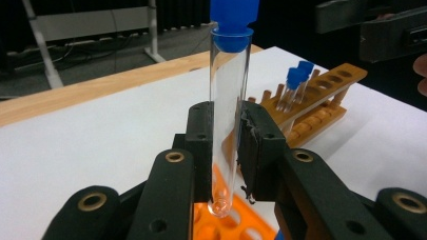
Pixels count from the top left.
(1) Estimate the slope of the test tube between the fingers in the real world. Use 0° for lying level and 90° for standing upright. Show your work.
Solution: Ends: upper [230, 29]; lower [221, 217]
Axis, lower to upper (right, down, forward): [0.01, -0.86, -0.51]
Up: [0.11, -0.77, -0.63]
Result: 80 degrees
